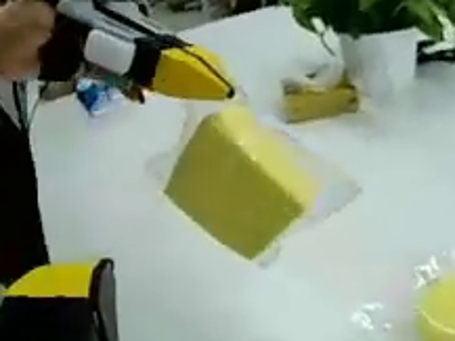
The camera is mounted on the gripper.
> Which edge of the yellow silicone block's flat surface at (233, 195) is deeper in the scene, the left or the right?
the left edge
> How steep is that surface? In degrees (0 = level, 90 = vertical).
71°
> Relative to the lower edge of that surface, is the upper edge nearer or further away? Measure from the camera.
nearer
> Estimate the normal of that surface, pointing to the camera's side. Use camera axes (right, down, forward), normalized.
(-0.43, 0.22, -0.88)
